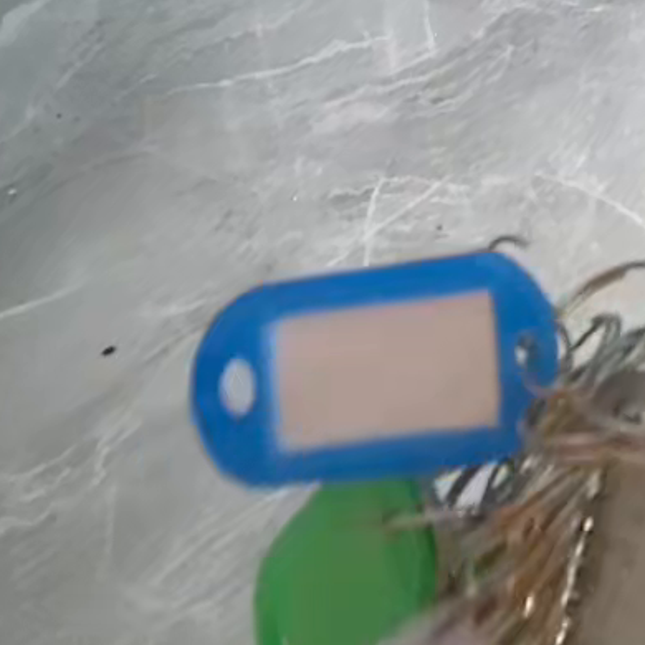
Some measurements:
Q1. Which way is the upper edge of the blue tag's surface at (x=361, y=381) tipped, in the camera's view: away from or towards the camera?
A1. Towards.

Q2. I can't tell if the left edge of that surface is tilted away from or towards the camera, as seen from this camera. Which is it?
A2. Away.

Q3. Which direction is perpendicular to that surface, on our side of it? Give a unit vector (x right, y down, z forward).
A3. (-0.61, 0.18, -0.77)

